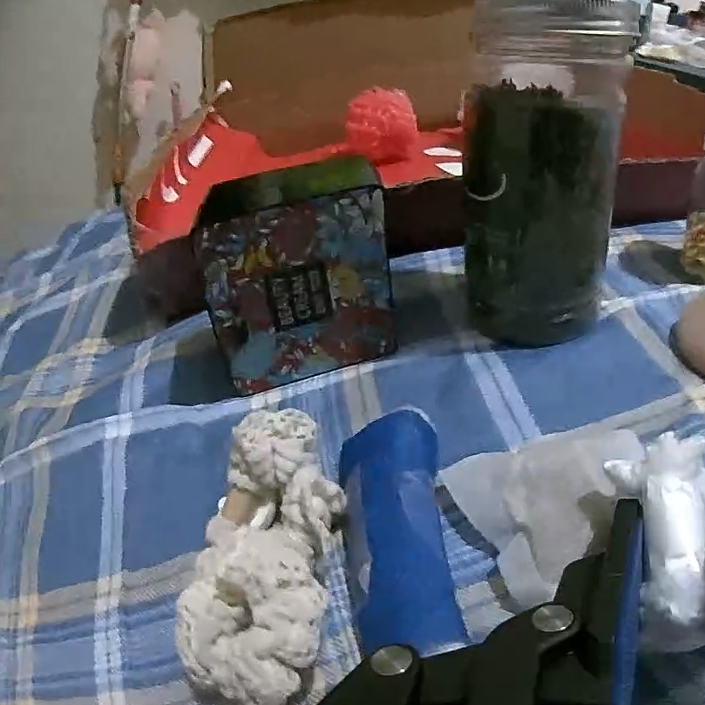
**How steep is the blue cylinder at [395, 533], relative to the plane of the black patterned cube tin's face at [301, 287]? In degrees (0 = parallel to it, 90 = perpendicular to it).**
74 degrees

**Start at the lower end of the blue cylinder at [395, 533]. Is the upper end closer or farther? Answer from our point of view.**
farther

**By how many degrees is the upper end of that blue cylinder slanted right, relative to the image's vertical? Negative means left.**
-4

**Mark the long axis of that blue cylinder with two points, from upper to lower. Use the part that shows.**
[392, 408] and [409, 656]

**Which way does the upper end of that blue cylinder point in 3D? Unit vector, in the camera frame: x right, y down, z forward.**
x=0.09, y=-0.63, z=0.77

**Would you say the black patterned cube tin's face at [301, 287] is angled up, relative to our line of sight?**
no

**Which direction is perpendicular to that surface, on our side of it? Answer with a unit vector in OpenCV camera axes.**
x=0.16, y=0.55, z=-0.82

